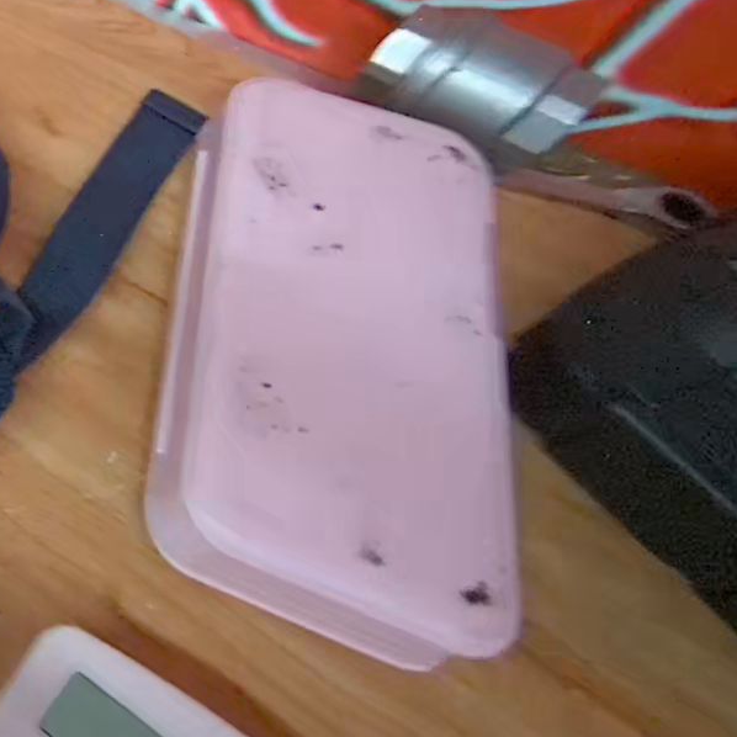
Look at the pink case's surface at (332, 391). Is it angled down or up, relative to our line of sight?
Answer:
Up
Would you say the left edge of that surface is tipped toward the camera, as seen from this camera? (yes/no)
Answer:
Yes
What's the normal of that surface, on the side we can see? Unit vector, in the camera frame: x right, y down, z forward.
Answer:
[0.57, -0.46, -0.67]
